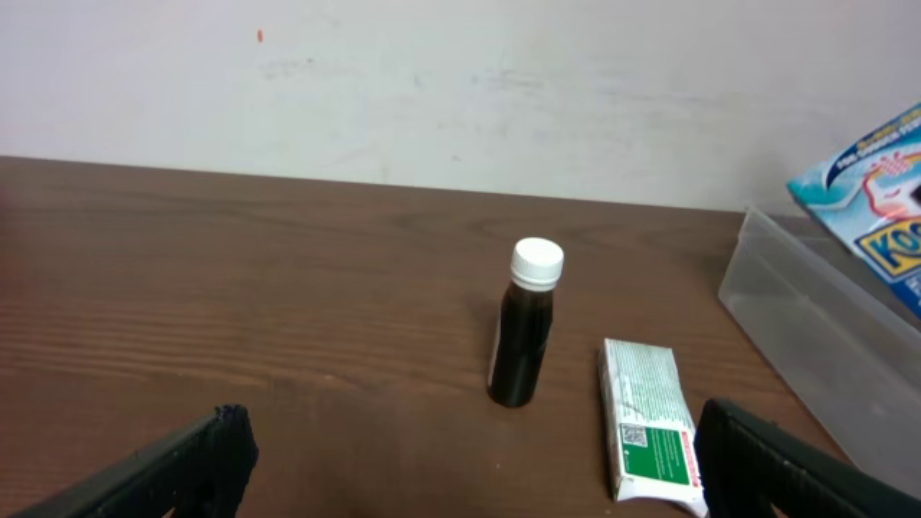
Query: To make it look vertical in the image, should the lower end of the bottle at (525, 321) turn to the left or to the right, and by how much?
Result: Turn it 11 deg right.
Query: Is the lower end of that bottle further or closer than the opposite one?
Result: Further.
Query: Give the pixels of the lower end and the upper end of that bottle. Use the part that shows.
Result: (508, 406) and (541, 238)
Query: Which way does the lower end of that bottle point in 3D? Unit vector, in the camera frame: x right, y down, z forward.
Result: (-0.11, 0.90, 0.42)
